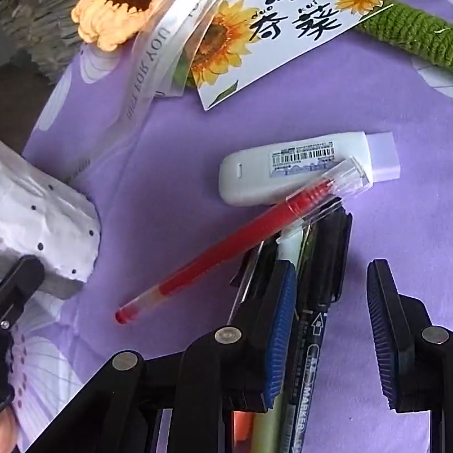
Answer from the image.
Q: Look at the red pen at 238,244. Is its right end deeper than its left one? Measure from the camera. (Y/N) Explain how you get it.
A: Ends: right 362,168; left 115,318
Axis, left to right (right, down, forward): x=0.77, y=-0.49, z=-0.41
Result: N
